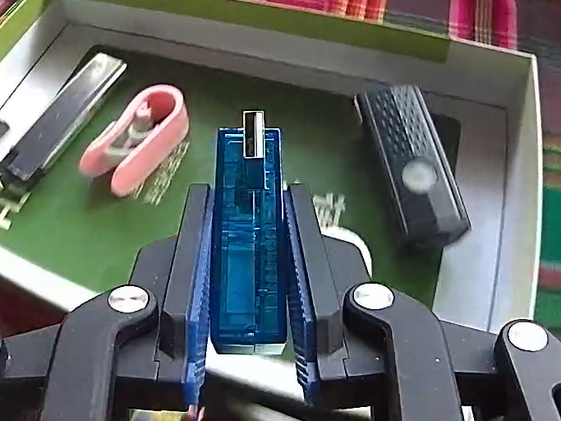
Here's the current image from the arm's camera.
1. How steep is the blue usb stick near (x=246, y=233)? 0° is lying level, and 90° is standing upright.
9 degrees.
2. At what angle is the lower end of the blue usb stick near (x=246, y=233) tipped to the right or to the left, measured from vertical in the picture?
0 degrees.
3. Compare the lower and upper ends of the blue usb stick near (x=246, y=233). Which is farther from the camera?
The upper end.
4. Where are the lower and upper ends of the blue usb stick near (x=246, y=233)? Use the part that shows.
(x=246, y=353) and (x=245, y=112)
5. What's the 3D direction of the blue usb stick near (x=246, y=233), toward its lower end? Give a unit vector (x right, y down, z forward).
[0.03, 0.95, -0.30]
